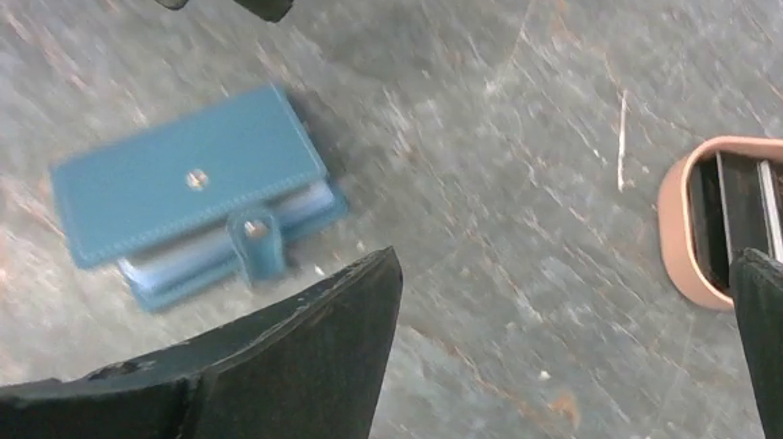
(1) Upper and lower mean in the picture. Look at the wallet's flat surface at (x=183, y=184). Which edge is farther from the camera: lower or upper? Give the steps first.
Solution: Normal (right, down, forward): (-0.10, -0.53, -0.84)
Result: upper
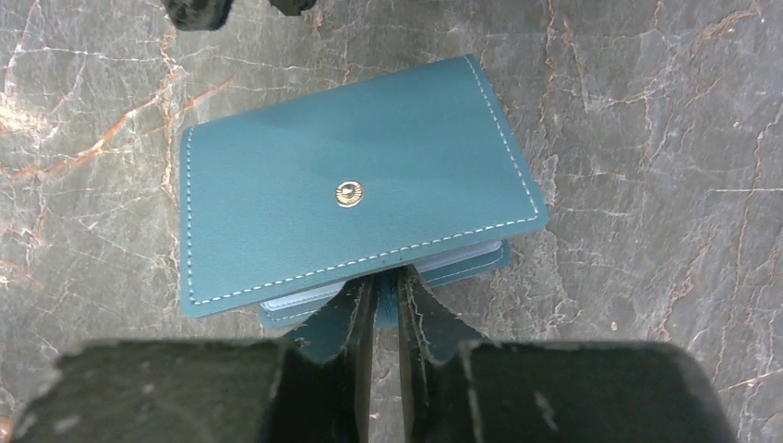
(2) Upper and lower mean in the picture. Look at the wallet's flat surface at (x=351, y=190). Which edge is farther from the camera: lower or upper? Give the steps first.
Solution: Normal (right, down, forward): (-0.11, -0.44, -0.89)
Result: upper
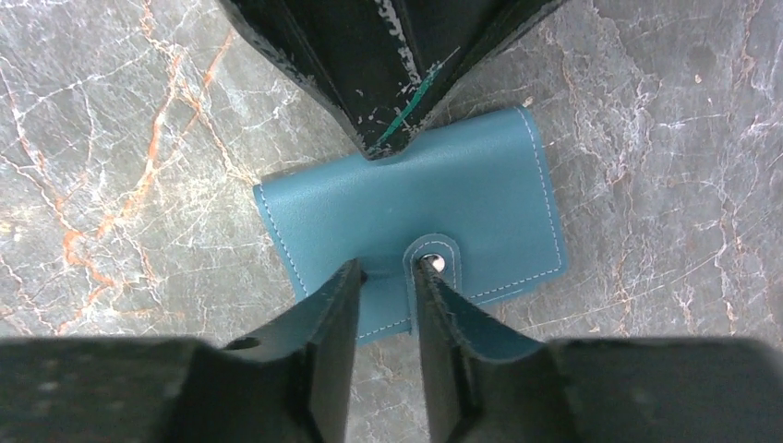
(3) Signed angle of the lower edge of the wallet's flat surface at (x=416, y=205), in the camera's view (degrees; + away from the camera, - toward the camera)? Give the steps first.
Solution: Normal (right, down, forward): (0.14, 0.25, -0.96)
Result: 12
